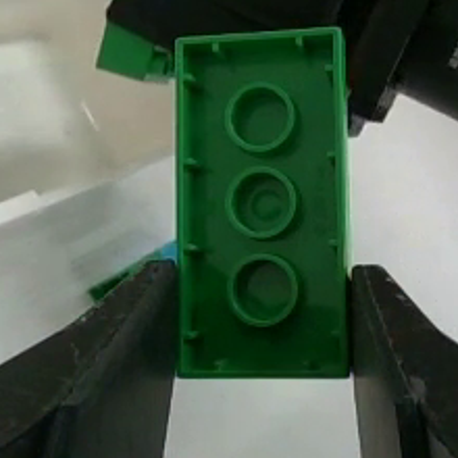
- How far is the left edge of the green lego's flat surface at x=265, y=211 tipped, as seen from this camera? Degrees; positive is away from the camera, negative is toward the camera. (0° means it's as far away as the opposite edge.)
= 11
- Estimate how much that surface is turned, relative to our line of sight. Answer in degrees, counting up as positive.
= 7
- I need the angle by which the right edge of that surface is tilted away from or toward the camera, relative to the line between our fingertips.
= Toward the camera by 8 degrees
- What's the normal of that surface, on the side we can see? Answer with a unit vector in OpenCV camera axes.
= x=-0.24, y=-0.10, z=-0.97
